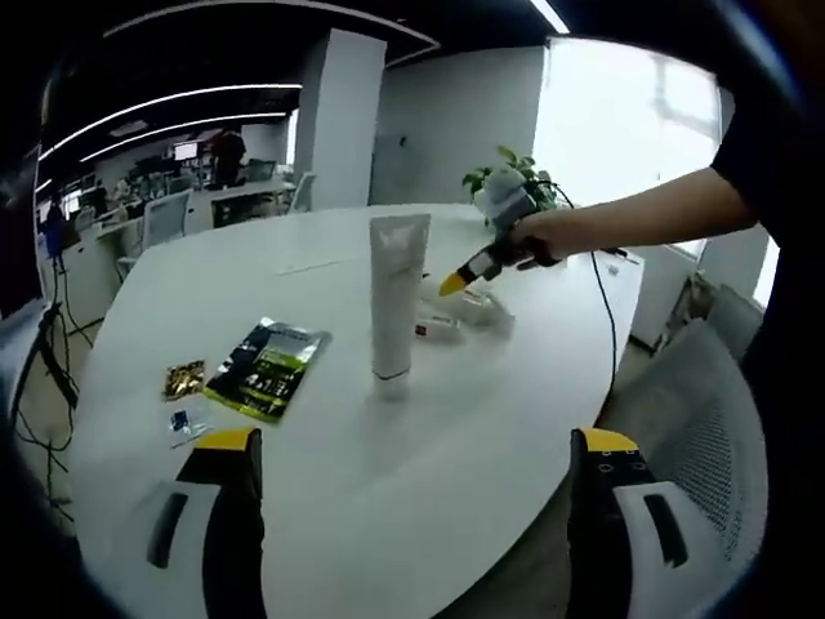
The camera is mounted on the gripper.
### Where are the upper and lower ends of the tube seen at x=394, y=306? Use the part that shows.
x=400, y=212 and x=389, y=400

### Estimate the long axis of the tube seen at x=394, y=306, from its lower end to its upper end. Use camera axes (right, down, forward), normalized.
(0.08, -0.87, -0.48)

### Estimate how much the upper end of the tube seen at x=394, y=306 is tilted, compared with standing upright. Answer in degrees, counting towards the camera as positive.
-2

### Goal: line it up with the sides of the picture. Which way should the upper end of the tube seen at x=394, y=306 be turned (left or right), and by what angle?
Turn it left by 3°.

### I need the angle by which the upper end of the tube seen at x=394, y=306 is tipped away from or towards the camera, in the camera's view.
Towards the camera by 32°.

